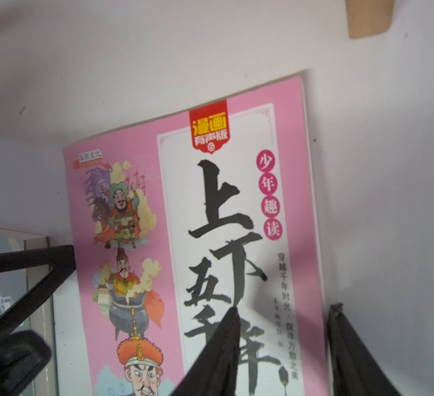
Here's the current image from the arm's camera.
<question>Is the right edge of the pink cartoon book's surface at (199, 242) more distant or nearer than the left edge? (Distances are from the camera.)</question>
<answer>Nearer</answer>
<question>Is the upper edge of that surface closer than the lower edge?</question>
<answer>Yes</answer>
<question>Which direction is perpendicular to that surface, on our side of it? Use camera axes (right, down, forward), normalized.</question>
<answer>x=-0.60, y=0.08, z=-0.79</answer>
